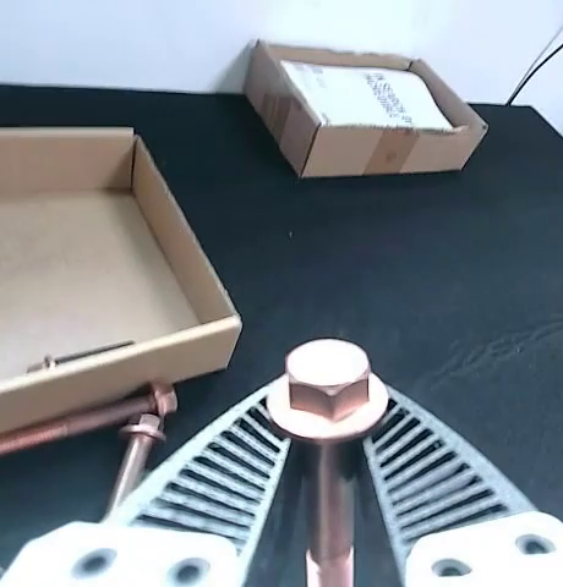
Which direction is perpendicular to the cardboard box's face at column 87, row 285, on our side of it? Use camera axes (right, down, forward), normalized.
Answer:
[0.24, -0.62, -0.75]
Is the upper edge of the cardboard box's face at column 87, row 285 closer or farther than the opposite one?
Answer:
Farther.
